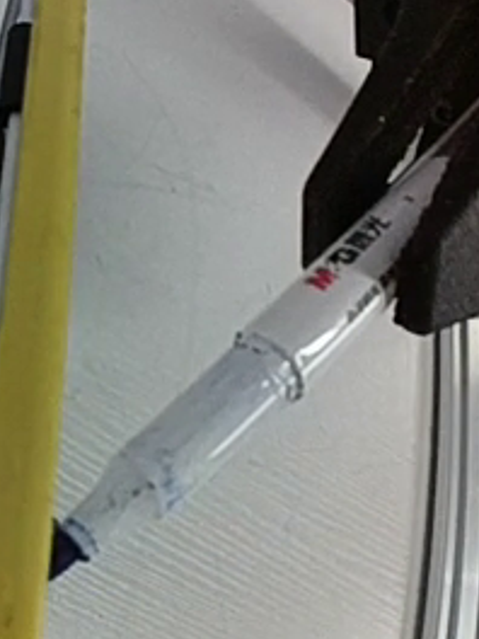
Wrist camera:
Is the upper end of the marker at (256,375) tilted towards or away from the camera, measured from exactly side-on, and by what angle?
29° away from the camera.
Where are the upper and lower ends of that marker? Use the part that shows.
(450,164) and (48,571)
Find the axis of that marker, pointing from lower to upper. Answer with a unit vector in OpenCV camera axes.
x=0.64, y=-0.61, z=0.46
